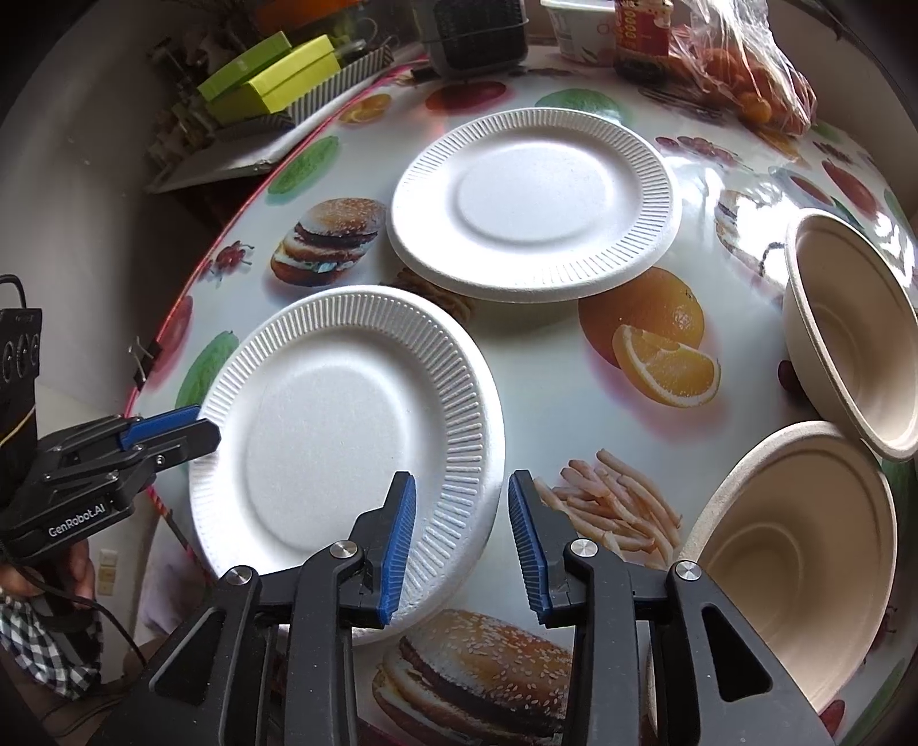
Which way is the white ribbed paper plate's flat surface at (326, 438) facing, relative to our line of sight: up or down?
up
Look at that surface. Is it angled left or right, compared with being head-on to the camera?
left
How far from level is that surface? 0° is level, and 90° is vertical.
2 degrees
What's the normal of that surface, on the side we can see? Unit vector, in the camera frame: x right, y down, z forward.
x=-0.24, y=-0.35, z=-0.91
